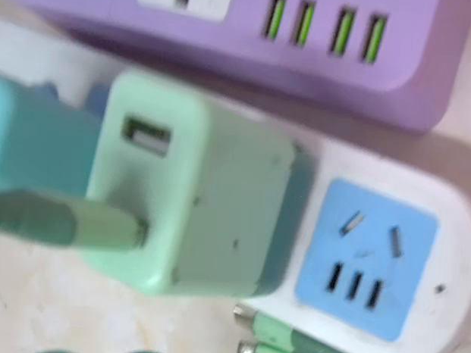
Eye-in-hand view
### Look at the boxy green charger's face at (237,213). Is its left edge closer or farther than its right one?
Closer.

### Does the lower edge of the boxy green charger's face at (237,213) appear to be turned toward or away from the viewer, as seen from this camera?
Away from the viewer.

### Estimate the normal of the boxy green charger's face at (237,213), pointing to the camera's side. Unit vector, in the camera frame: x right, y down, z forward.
[0.73, 0.27, -0.63]

